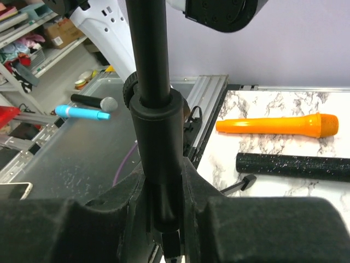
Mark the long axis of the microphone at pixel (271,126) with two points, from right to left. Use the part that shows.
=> (338,125) and (216,126)
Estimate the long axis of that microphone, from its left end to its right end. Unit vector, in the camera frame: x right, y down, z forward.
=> (0.87, 0.00, -0.50)
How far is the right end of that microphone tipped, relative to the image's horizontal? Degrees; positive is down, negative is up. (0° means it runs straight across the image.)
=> -1
